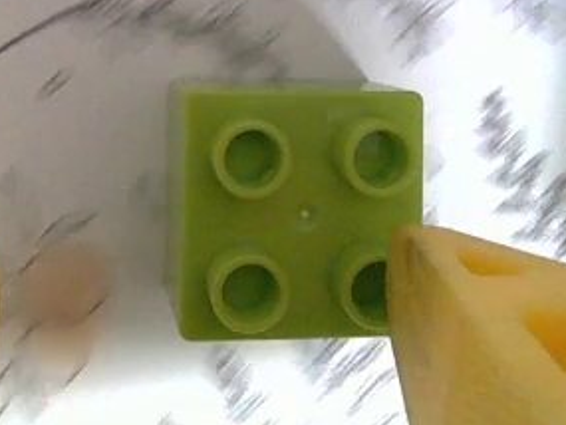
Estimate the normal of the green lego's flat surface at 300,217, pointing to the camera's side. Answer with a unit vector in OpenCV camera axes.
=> (0.16, 0.21, -0.96)
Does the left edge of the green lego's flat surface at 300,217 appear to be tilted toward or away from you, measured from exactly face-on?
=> Toward
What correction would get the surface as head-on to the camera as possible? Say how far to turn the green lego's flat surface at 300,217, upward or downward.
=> Turn it 13 degrees up
